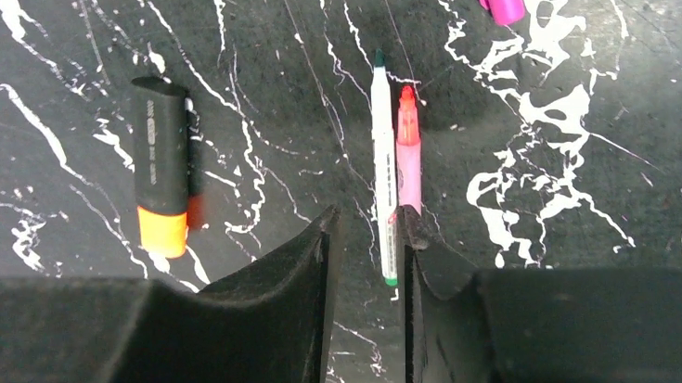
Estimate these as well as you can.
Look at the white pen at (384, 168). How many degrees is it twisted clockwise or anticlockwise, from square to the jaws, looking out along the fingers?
2° anticlockwise
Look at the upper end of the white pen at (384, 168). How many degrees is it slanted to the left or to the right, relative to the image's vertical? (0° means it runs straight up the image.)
3° left
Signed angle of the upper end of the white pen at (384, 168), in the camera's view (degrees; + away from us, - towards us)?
-35
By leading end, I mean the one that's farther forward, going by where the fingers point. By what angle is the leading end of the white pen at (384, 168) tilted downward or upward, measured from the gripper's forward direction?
72° up
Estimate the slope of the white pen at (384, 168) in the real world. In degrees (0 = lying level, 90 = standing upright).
2°
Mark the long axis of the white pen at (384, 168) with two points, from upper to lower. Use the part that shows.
(379, 50) and (389, 286)
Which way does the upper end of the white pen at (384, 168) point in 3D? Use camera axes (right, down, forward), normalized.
x=-0.10, y=-0.81, z=-0.57
